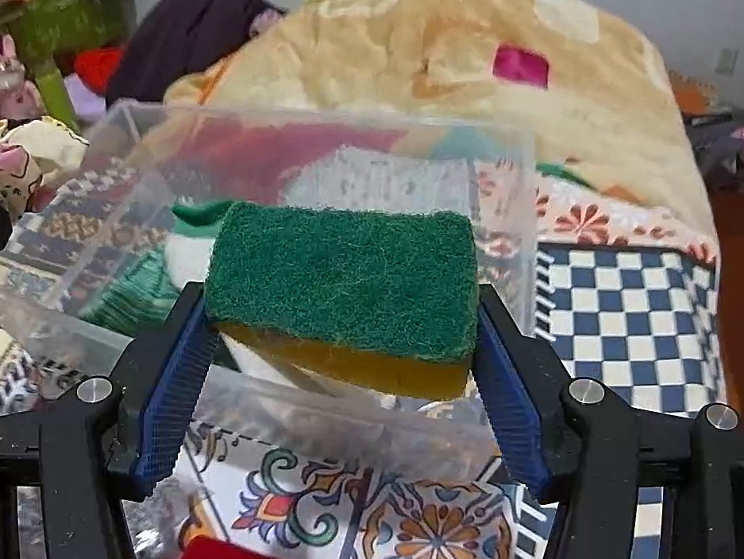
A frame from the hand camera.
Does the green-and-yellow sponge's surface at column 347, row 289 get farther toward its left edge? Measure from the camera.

Yep.

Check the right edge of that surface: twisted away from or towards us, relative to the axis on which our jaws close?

Towards.

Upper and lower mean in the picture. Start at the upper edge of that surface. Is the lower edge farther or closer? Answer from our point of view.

Closer.

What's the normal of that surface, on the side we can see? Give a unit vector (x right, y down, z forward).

x=-0.11, y=-0.40, z=-0.91

